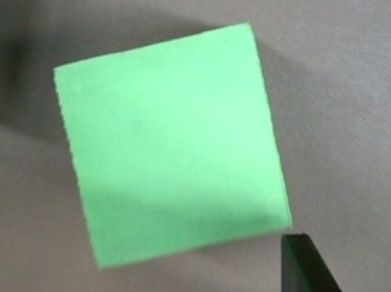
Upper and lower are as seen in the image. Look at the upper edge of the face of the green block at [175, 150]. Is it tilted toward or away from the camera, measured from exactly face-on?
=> Toward
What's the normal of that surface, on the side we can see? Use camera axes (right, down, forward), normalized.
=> (-0.01, 0.17, -0.99)
